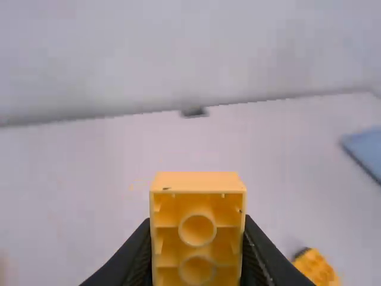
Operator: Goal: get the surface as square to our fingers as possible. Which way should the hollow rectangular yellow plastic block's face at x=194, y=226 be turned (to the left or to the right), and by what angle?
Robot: 0°
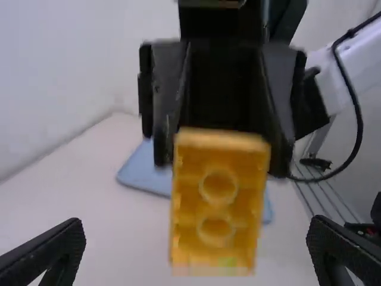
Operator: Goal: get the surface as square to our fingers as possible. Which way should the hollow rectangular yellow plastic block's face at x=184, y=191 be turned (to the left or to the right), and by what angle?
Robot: 0°
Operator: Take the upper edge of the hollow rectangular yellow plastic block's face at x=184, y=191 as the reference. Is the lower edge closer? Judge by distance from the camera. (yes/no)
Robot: no
